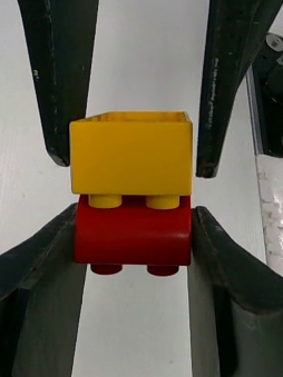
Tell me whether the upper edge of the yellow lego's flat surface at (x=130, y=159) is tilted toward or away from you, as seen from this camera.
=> Toward
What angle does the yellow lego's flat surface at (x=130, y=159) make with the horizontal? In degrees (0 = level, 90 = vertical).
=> 46°
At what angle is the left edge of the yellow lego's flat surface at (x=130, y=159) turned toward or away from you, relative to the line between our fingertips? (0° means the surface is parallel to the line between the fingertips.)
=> Away by 7°
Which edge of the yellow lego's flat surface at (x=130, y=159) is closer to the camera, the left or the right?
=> Right
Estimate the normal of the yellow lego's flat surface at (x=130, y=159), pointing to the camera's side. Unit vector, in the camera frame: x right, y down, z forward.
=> (-0.14, 0.22, -0.97)
